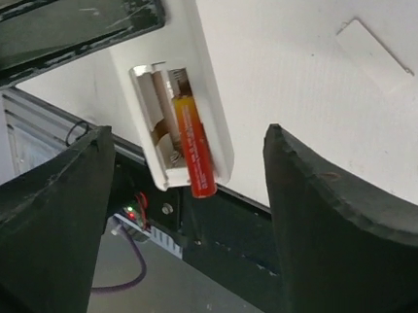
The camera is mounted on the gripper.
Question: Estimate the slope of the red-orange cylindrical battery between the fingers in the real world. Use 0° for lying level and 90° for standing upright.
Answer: 2°

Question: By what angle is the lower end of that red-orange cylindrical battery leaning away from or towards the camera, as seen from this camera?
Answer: 22° away

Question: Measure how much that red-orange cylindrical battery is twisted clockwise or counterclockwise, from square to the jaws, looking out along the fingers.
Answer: 16° counterclockwise

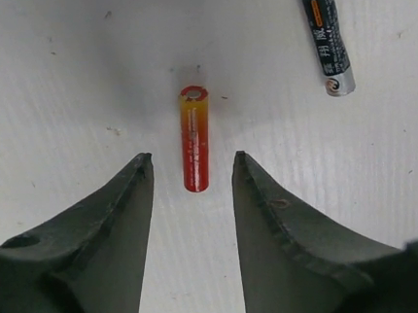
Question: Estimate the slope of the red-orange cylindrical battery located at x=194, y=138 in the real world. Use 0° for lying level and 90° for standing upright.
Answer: 2°

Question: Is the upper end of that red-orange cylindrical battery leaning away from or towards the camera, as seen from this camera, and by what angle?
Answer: 34° towards

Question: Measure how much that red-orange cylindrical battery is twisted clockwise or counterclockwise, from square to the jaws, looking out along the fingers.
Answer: 0°

